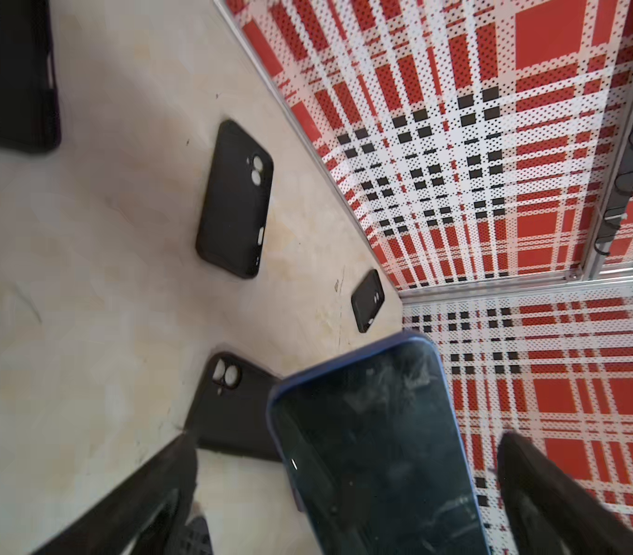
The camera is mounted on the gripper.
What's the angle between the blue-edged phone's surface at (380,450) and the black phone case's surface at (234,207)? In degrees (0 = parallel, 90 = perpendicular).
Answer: 61°
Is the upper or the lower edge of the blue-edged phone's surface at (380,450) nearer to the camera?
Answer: The upper edge
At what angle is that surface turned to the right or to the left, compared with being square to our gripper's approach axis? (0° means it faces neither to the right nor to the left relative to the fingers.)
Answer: To the right by 7°
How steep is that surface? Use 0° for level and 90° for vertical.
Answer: 60°
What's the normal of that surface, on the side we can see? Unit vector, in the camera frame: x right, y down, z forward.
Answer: (0.03, 0.17, -0.98)
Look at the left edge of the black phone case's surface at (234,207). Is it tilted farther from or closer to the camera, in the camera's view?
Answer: Closer to the camera
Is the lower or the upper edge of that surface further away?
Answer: The upper edge
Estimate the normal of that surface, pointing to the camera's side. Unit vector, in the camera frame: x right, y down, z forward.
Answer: (0.86, -0.13, -0.49)
